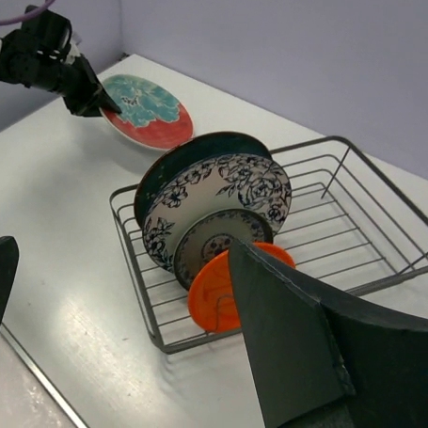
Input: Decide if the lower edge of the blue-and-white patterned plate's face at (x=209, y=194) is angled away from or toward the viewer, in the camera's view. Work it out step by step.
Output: Normal (right, down, forward): [0.38, 0.61, -0.70]
Result: away from the viewer
